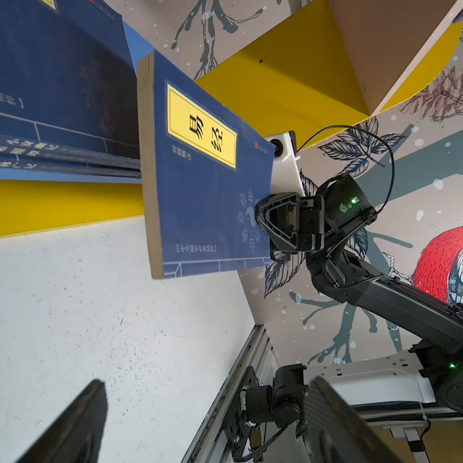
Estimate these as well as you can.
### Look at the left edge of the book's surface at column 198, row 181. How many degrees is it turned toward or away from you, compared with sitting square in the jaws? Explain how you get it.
Normal (right, down, forward): (0.88, -0.04, -0.48)
Line between the fingertips: (0.99, 0.00, 0.11)
Result: 55 deg toward.

